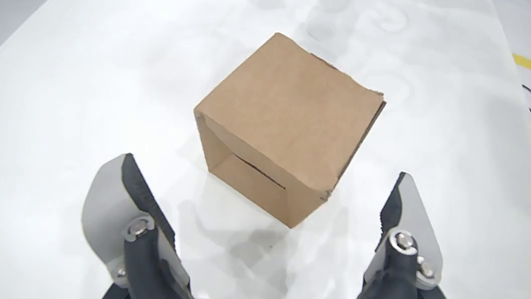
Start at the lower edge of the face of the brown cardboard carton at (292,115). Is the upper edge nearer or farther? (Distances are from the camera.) farther
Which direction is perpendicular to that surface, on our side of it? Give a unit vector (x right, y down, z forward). [0.09, -0.44, -0.90]
